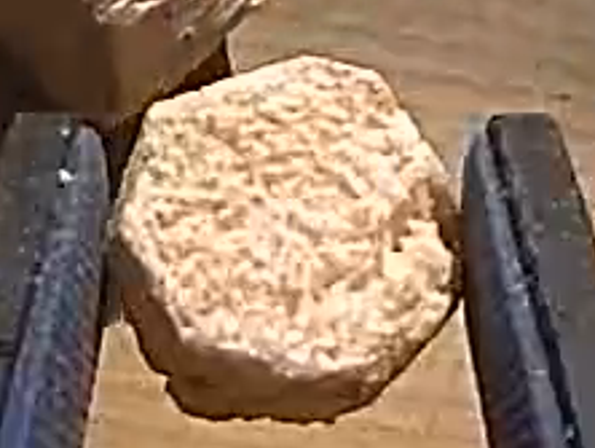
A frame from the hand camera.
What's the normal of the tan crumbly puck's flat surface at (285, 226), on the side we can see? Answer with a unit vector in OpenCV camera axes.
(0.17, -0.41, -0.90)
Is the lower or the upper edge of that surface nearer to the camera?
Lower.
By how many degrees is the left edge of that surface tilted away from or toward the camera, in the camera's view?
10 degrees toward.
